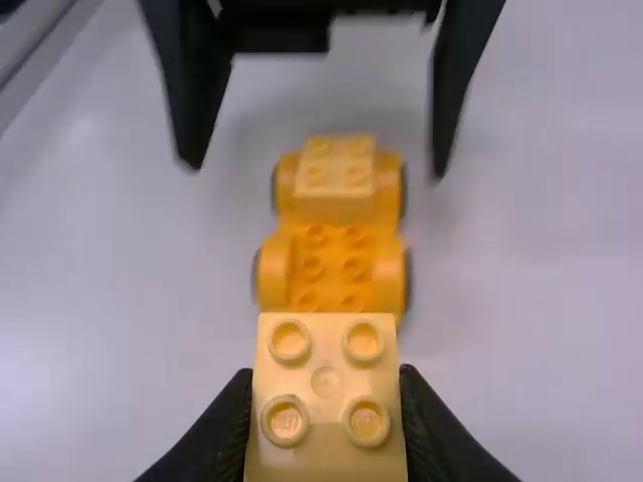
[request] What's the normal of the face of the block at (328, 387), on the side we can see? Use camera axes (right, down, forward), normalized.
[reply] x=-0.01, y=-0.47, z=-0.88
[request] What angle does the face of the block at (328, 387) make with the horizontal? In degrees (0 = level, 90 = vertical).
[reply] 7°
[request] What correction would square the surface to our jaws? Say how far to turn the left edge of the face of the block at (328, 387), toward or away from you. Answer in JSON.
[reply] {"turn": "away", "degrees": 1}
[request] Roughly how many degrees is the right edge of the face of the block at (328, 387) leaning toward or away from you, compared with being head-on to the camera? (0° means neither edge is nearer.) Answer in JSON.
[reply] {"direction": "away", "degrees": 1}
